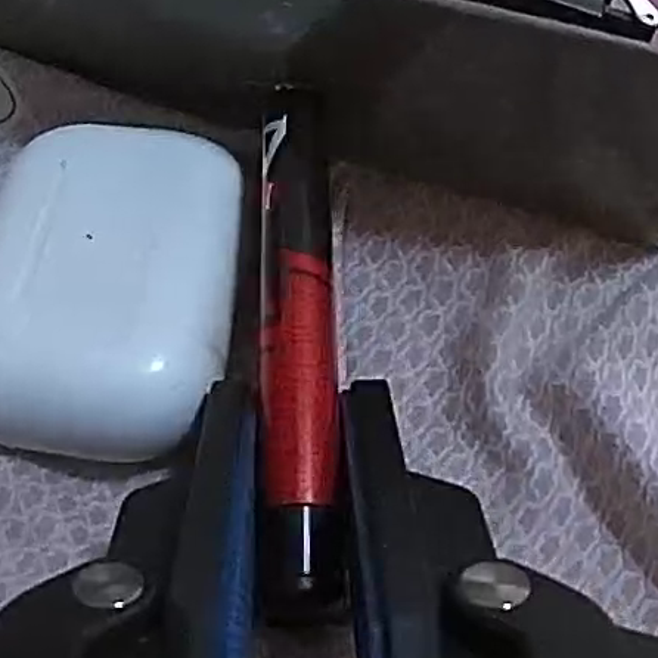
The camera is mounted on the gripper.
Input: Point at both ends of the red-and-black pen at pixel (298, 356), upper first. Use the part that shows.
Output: (293, 90) and (303, 621)
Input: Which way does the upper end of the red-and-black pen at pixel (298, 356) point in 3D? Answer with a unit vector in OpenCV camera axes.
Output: (-0.04, -0.89, 0.45)
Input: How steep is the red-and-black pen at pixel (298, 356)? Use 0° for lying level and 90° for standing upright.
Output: 2°.
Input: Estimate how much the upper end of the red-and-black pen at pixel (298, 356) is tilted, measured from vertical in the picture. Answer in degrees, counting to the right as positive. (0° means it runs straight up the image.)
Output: -1
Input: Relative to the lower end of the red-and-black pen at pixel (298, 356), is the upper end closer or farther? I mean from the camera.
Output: Farther.
